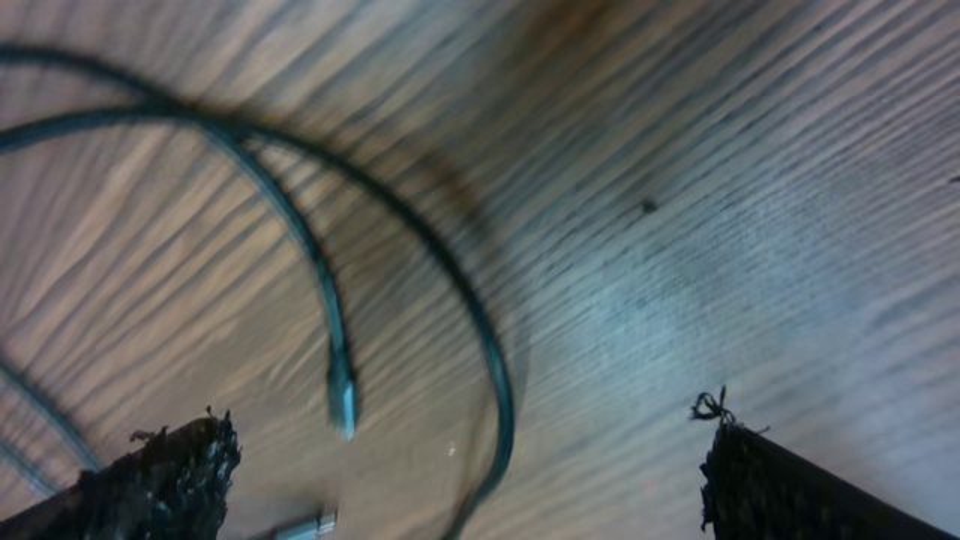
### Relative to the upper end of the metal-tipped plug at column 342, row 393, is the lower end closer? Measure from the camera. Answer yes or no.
No

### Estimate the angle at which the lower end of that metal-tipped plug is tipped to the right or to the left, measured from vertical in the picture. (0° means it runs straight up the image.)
To the right by 5°

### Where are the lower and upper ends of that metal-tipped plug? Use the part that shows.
column 346, row 441 and column 338, row 347

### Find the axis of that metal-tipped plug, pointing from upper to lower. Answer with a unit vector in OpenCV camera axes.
[-0.09, 0.84, 0.54]

